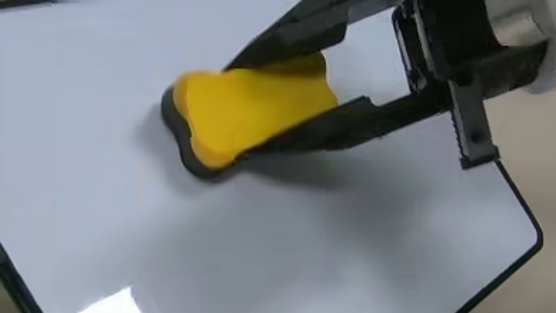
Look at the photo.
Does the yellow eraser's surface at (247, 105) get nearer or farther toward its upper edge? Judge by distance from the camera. Farther.
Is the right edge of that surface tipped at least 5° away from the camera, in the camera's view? Yes.
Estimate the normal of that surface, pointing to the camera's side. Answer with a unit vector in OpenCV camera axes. (0.44, -0.39, -0.81)
